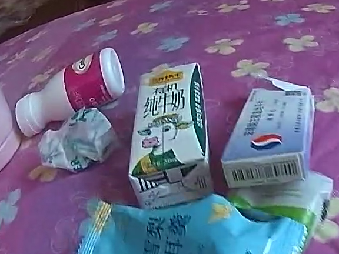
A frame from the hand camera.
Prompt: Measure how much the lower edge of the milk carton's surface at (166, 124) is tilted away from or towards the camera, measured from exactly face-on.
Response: Towards the camera by 54 deg.

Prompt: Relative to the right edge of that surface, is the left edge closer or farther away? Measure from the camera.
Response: Farther away.

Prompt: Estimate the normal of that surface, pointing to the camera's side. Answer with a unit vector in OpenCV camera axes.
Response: (-0.23, -0.78, -0.58)

